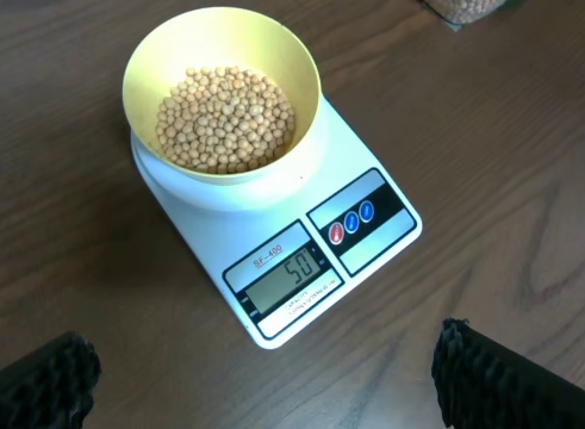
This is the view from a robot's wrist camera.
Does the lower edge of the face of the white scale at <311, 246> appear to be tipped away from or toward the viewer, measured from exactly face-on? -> toward
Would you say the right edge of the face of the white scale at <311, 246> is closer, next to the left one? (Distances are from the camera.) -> no
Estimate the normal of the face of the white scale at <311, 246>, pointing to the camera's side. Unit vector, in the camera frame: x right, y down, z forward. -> [0.22, -0.23, -0.95]
